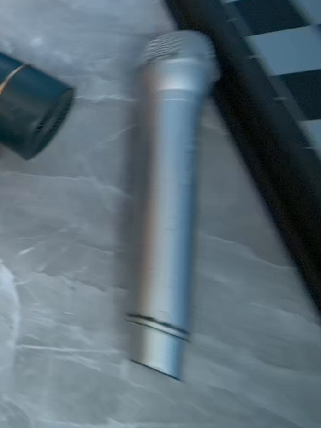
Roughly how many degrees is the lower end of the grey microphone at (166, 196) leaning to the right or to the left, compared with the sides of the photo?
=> 2° to the left
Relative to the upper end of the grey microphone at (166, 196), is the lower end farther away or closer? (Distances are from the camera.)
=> closer
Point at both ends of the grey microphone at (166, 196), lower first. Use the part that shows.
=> (159, 371) and (173, 32)
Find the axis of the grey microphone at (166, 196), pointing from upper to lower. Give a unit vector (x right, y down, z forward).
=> (-0.09, 0.95, -0.30)
